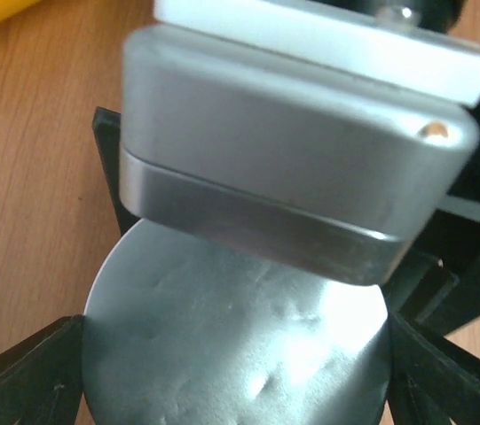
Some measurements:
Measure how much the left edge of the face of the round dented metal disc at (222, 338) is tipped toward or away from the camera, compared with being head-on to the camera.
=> 5° away
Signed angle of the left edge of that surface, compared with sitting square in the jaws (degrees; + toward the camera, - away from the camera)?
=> -3
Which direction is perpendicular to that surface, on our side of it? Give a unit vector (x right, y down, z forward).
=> [-0.03, -0.27, -0.96]
